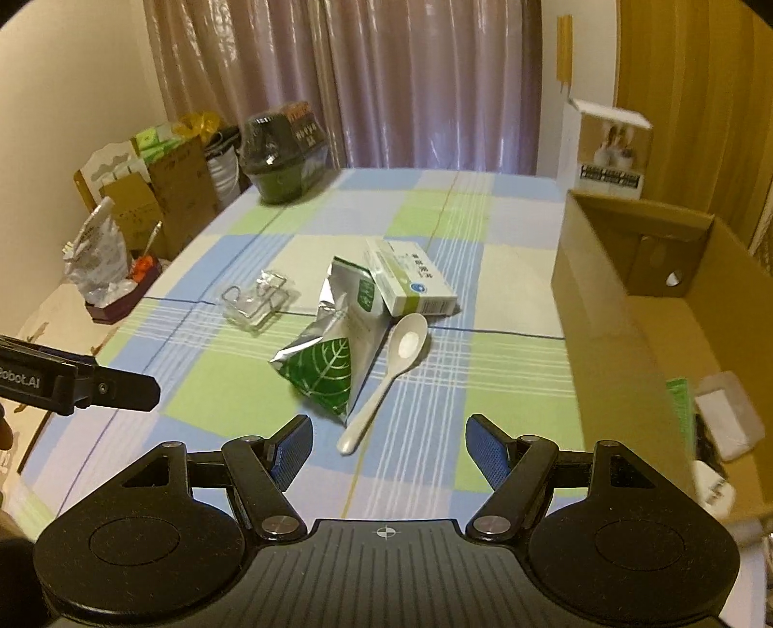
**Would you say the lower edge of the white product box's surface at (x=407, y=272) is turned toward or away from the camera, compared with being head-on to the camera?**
toward

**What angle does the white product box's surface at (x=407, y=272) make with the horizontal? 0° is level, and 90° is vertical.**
18 deg

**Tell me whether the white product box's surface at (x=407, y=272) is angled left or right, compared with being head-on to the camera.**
right

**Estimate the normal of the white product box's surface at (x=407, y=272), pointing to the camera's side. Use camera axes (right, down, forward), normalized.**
[0.21, -0.78, -0.59]

